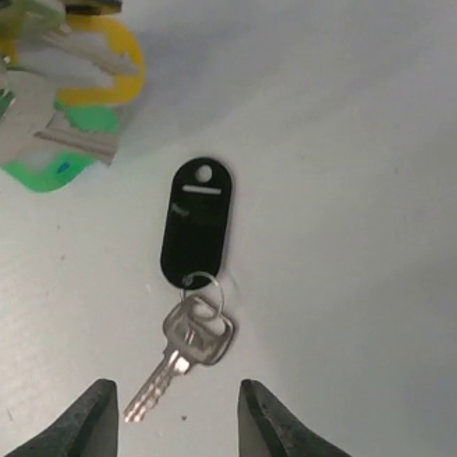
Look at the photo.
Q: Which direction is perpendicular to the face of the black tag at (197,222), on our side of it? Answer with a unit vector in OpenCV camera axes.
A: (-0.09, -0.20, -0.98)
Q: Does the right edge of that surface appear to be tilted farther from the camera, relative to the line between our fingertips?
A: no
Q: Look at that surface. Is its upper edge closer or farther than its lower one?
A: farther
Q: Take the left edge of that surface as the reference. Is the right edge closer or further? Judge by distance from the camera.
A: closer
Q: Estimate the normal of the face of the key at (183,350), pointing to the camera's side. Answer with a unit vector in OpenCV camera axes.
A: (-0.10, -0.17, -0.98)
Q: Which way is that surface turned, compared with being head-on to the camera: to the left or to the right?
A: left
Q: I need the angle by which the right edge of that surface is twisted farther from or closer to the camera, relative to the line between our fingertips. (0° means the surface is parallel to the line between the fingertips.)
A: 11° closer
